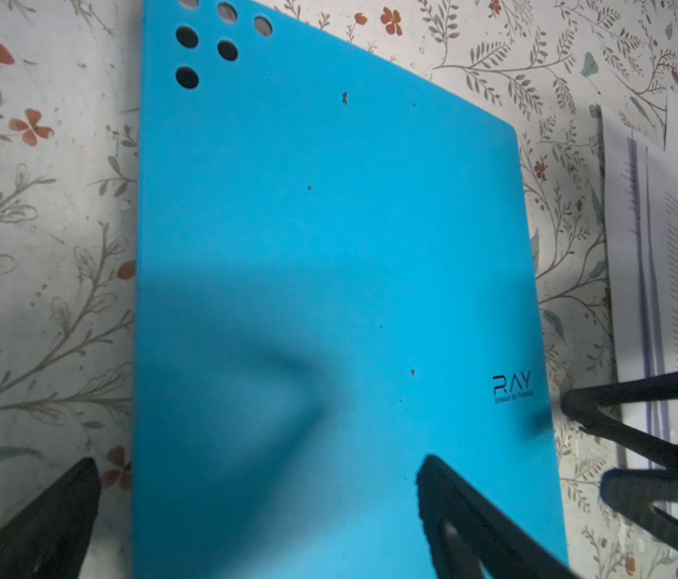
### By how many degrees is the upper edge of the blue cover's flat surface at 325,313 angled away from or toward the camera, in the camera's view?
3° away from the camera

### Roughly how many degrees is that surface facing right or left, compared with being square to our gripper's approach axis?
26° right

